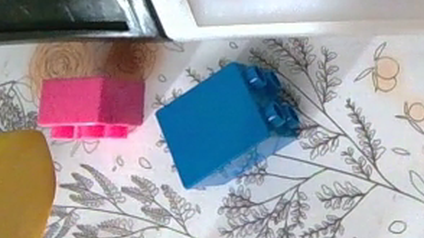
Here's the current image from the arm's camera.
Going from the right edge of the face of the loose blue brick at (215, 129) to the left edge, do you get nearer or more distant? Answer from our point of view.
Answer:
more distant
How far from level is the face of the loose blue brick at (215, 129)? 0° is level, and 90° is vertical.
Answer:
1°
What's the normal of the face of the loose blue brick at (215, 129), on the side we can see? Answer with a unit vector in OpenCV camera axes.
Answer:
(-0.45, -0.04, -0.89)
